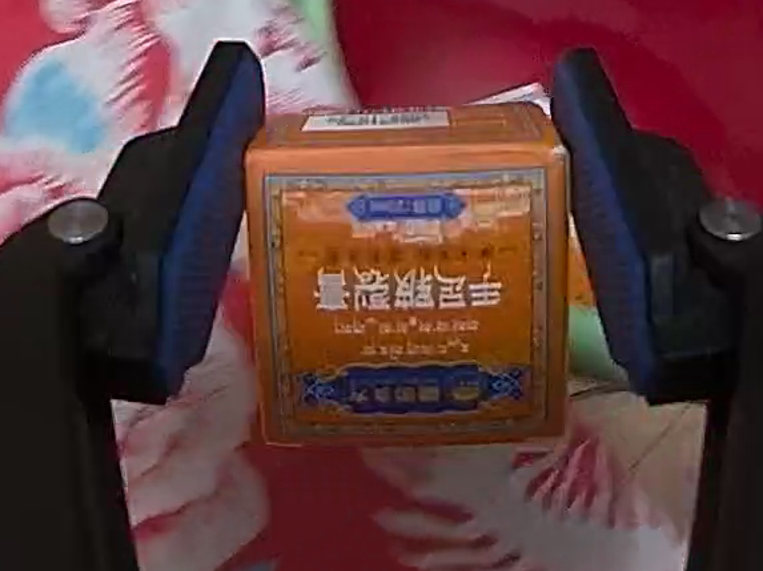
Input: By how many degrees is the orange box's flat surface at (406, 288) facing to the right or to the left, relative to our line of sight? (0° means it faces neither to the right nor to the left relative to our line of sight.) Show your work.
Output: Normal (right, down, forward): (-0.05, 0.28, -0.96)
Result: 1° left.
